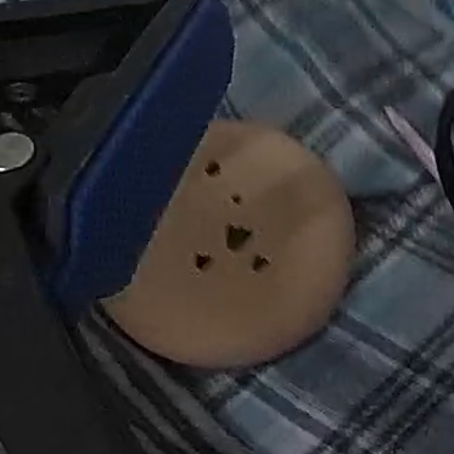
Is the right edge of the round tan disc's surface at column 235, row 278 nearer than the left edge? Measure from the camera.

yes

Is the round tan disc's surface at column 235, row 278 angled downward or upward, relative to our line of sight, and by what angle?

upward by 23 degrees

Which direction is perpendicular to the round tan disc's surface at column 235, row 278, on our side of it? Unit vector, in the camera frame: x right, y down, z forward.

[-0.32, -0.43, -0.84]

